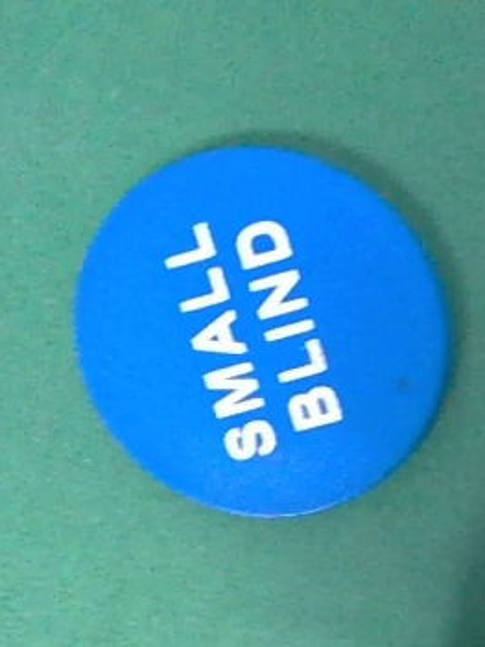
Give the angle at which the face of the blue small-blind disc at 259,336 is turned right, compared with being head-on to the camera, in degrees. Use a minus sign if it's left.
-22
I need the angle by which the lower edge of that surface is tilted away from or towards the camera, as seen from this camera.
0°
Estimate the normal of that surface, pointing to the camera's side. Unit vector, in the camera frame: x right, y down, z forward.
(-0.40, -0.02, -0.92)
